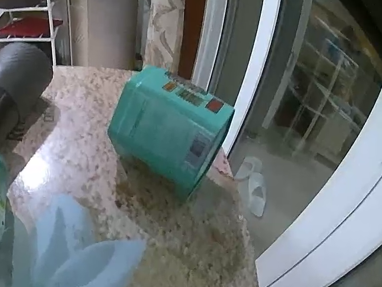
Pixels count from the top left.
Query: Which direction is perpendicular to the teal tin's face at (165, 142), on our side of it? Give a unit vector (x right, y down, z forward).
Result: [-0.23, 0.10, -0.97]
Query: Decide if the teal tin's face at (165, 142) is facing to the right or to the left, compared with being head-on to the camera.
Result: to the left
